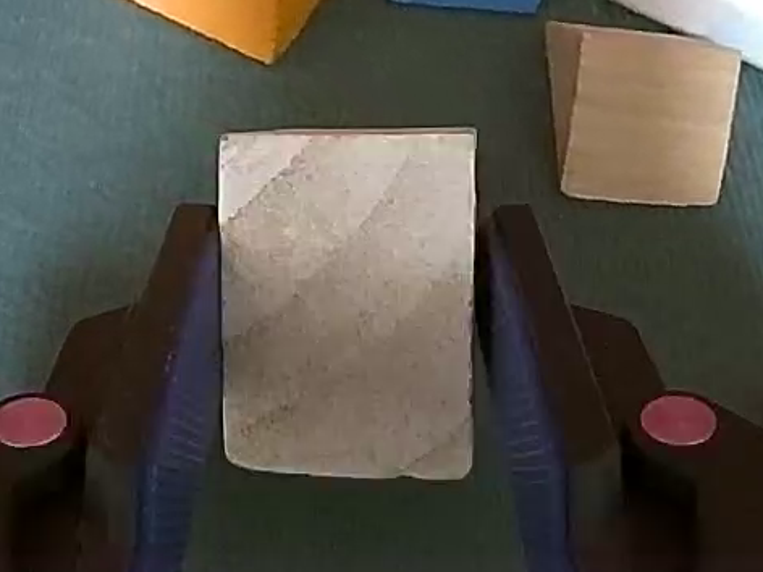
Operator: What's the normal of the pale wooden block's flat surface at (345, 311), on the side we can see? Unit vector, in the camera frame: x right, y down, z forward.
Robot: (-0.12, 0.19, -0.97)
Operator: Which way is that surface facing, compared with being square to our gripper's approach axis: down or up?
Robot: up
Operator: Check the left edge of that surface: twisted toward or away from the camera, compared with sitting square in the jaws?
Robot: away
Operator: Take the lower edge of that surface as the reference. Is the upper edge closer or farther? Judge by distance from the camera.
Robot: closer
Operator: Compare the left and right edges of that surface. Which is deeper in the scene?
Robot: left
